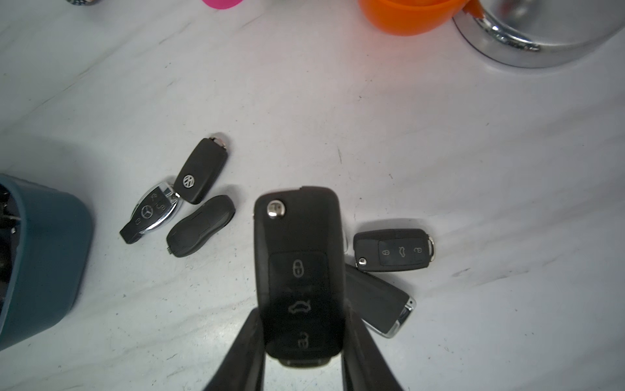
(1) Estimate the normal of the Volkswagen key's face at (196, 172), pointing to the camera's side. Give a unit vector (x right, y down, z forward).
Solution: [-0.11, -0.15, -0.98]
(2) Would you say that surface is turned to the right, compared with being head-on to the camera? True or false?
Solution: false
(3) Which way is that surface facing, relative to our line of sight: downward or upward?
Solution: upward
